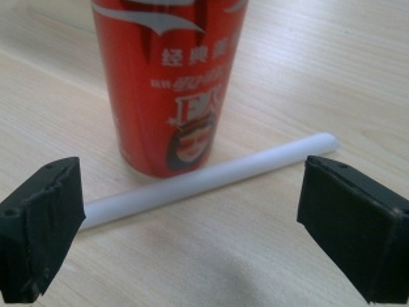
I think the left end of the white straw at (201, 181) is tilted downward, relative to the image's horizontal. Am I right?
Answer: yes
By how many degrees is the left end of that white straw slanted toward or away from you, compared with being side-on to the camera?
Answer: 21 degrees toward me
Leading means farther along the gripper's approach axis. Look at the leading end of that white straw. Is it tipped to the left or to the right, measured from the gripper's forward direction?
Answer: to the right
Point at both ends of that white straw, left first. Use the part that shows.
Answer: (76, 219) and (336, 139)
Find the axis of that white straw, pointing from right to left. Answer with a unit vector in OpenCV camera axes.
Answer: (-0.90, 0.26, -0.34)
